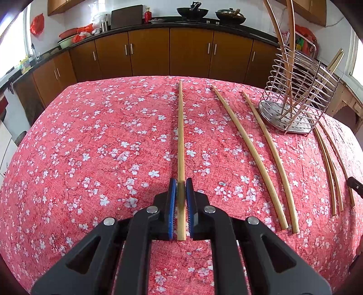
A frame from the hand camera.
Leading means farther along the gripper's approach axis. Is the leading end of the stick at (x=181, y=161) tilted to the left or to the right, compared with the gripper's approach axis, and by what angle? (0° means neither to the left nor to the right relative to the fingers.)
0 degrees.
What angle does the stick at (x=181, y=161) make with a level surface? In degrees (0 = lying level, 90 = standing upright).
0 degrees.
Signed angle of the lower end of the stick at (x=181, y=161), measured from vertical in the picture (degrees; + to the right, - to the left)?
0
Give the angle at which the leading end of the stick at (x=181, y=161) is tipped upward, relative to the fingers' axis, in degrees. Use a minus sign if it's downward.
36
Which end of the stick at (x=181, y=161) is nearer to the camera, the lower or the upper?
The lower end.
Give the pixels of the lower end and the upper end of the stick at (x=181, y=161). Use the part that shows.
(x=181, y=240) and (x=180, y=81)
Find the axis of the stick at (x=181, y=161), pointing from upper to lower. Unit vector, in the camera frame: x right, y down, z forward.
[0.01, 0.78, -0.63]
